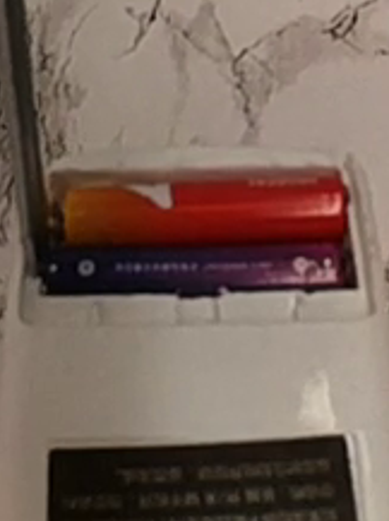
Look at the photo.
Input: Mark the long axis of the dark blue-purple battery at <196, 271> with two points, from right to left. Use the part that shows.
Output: <351, 264> and <41, 276>
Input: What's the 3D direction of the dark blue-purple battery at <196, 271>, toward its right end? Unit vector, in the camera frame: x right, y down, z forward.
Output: x=1.00, y=-0.04, z=0.06
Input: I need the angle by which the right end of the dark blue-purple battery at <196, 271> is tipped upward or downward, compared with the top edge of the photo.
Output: Up by 2 degrees
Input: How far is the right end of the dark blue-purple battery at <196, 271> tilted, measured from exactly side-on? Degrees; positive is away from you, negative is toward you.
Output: 4
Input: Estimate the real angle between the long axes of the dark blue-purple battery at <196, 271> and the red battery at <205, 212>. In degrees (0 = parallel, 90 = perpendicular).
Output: 2 degrees
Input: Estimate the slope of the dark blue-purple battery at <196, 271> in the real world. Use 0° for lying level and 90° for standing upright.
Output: 19 degrees
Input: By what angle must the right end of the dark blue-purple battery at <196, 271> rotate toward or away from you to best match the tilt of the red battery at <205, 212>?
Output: Turn it toward me by 1 degree
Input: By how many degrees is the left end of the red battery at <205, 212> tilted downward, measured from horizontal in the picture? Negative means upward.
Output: 3
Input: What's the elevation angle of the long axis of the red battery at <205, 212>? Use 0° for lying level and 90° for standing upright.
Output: 17 degrees
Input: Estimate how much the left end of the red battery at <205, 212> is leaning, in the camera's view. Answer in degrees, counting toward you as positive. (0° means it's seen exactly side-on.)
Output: 3
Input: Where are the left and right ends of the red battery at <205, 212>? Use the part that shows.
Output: <62, 219> and <347, 205>
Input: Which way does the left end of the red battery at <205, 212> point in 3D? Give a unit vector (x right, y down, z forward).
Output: x=-1.00, y=0.05, z=-0.04
